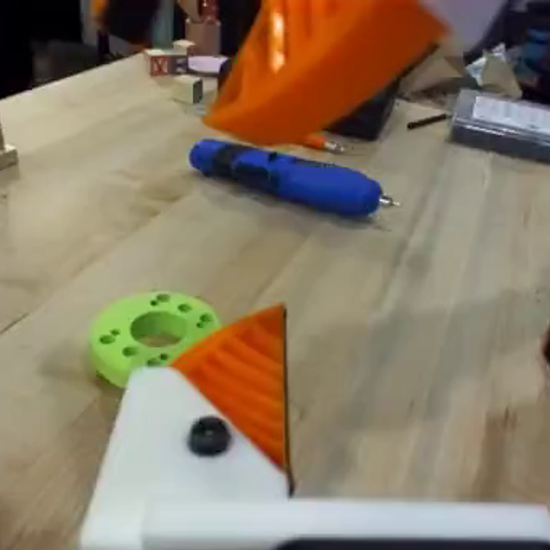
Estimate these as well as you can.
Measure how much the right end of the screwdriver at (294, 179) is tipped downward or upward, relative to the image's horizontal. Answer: 15 deg downward
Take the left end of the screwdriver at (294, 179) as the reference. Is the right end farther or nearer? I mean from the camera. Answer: Nearer
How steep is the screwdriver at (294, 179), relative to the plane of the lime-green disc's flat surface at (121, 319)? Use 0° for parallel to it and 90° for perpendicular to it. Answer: 1 deg
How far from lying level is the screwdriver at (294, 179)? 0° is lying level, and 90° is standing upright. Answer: 2 deg
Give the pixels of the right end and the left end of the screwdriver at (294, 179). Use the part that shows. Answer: (397, 205) and (190, 152)
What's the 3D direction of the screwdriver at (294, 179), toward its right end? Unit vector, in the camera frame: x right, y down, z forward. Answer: x=0.91, y=0.28, z=-0.29
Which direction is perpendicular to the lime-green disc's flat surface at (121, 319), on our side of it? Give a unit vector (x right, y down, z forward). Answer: x=0.10, y=-0.83, z=-0.55
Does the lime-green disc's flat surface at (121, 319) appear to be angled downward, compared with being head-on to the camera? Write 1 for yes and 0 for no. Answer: 0
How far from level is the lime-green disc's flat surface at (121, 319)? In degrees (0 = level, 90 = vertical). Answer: 1 deg
